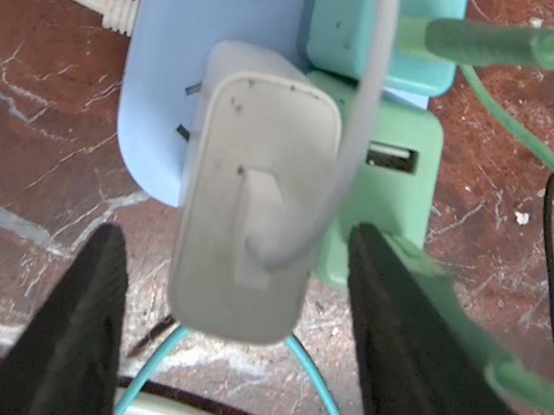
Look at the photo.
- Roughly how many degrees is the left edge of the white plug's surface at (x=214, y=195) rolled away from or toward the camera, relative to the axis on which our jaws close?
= 8° toward
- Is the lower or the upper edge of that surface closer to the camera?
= upper
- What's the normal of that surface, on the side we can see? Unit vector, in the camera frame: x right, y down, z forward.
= (0.22, 0.30, -0.93)
